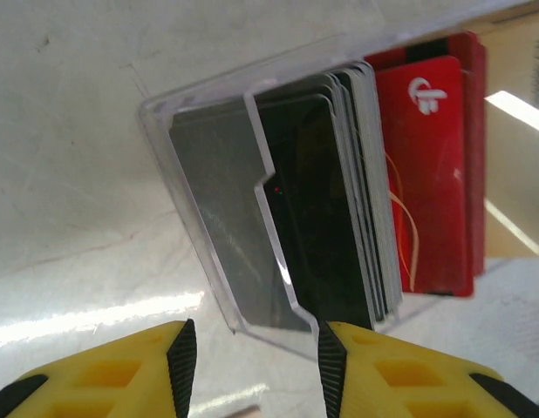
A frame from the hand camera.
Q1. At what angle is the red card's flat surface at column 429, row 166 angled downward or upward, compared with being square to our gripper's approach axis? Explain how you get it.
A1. Normal (right, down, forward): x=-0.32, y=0.49, z=-0.81
Fingers: x=-0.04, y=-0.44, z=0.90
Result: Downward by 6 deg.

